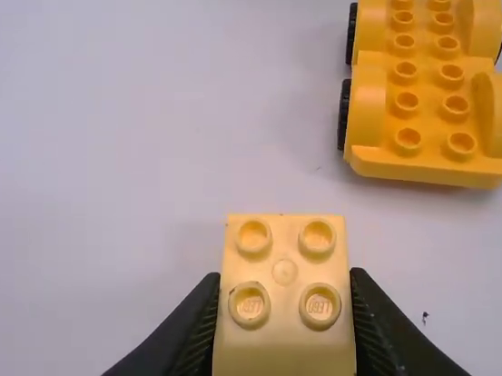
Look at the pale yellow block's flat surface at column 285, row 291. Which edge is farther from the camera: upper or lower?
Upper.
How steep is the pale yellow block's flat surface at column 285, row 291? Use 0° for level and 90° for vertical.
3°.
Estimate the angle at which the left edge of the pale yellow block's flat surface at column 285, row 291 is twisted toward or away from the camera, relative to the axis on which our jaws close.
Away by 2°.
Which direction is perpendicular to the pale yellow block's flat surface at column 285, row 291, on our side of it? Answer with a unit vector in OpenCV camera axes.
[-0.13, -0.46, -0.88]
